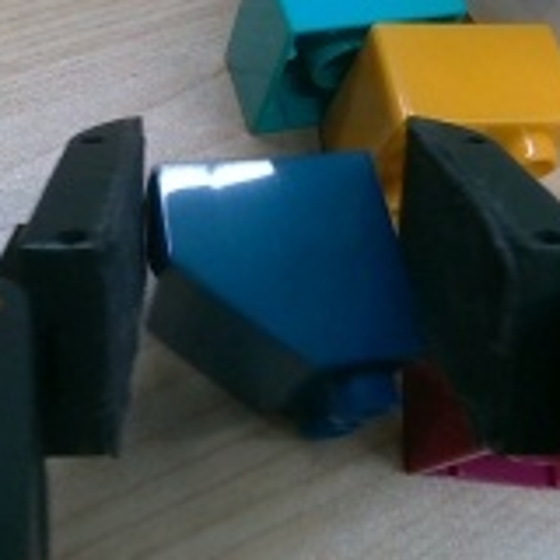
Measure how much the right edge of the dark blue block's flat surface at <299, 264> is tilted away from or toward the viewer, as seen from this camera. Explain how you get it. Normal (right, down, forward): (0.23, -0.36, -0.90)
Result: away by 16°
